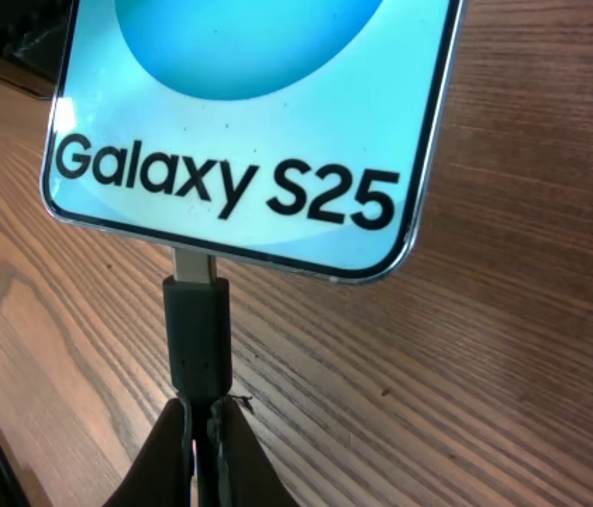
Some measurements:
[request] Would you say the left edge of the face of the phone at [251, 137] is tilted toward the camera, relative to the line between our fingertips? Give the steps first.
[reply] Normal (right, down, forward): x=-0.21, y=-0.02, z=-0.98
Line between the fingertips: x=0.98, y=0.01, z=0.19
Result: no
